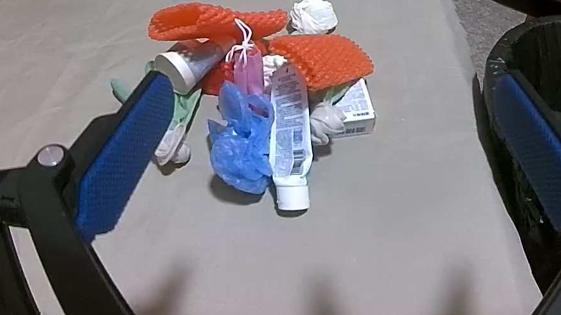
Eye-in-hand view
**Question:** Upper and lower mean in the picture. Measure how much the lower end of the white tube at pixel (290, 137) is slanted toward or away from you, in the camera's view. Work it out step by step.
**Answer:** Ends: lower (291, 210); upper (291, 64)
Axis, upper to lower (right, down, forward): [-0.02, 0.99, -0.15]
Result: 12° toward

